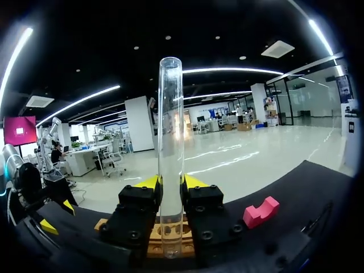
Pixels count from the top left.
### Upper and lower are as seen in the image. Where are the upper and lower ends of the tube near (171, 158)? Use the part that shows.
(171, 57) and (173, 257)

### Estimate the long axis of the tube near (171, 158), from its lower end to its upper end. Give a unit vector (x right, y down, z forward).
[-0.01, -1.00, 0.07]

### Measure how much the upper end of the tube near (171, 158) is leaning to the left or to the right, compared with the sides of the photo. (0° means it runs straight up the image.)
Left by 1 degree

